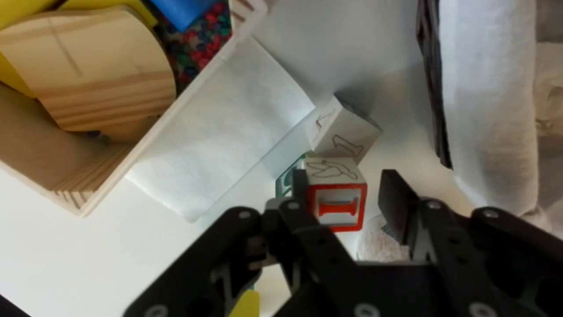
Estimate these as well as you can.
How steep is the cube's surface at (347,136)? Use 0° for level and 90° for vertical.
2°
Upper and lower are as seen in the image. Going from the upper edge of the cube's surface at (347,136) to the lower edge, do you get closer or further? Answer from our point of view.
Further
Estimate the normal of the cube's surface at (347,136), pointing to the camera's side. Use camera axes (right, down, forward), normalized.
[0.02, 0.40, -0.92]
